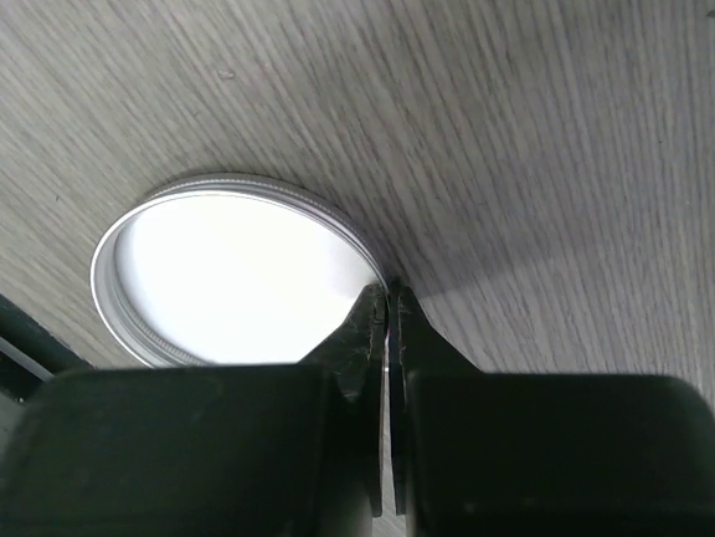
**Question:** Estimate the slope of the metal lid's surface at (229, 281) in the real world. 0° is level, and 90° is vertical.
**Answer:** 2°

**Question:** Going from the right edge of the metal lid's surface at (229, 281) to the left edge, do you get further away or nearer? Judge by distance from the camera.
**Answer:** further away

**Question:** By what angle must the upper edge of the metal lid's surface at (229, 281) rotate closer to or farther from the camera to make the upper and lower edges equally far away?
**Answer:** turn it 46° farther from the camera

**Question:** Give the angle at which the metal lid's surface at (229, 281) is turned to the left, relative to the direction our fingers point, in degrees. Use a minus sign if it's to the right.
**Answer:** 0

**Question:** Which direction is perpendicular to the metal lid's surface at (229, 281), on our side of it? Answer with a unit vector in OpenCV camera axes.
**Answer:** x=-0.07, y=0.68, z=-0.73

